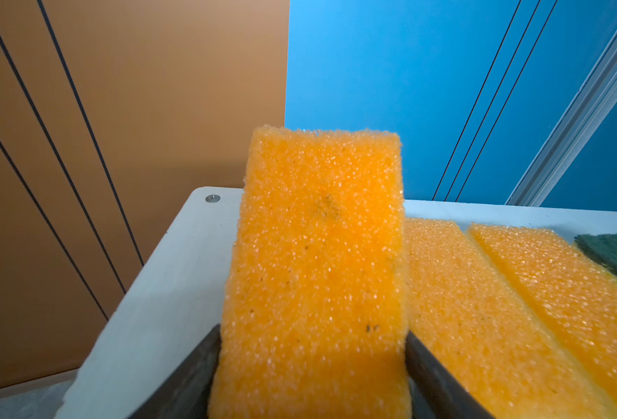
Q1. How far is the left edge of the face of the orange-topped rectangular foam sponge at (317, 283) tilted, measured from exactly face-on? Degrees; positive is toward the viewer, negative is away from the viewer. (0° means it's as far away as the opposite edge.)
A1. 4

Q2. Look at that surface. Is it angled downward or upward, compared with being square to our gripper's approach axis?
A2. Upward.

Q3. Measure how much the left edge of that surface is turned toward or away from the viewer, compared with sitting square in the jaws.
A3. Toward the viewer by 2°.

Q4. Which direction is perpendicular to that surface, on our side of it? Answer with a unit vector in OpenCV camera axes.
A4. (0.04, -0.29, -0.96)

